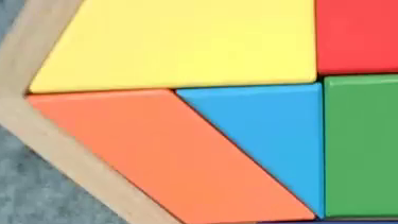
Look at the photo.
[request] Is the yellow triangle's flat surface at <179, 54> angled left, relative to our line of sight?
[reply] yes
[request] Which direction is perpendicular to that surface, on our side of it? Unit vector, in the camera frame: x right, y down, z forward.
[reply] [-0.22, 0.14, -0.97]
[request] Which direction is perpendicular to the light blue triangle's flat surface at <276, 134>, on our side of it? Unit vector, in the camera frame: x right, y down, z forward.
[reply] [-0.21, 0.20, -0.96]
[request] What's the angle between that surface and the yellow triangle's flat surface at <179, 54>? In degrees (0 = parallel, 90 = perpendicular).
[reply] 3 deg
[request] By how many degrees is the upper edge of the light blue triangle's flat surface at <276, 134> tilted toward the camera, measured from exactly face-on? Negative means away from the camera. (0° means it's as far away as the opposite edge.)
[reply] 13
